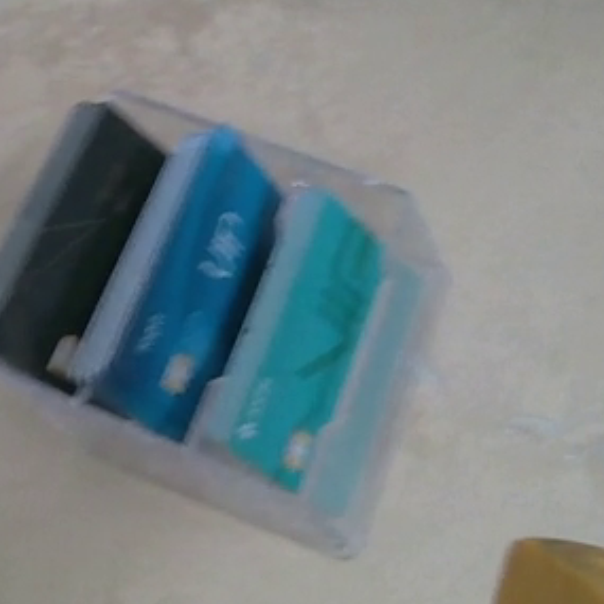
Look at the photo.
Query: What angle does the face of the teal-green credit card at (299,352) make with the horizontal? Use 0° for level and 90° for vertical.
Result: 44 degrees
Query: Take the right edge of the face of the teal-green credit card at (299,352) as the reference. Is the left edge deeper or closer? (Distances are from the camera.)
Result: closer
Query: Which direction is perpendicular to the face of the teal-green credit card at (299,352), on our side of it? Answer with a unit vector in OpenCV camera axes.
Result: (0.67, -0.10, -0.73)
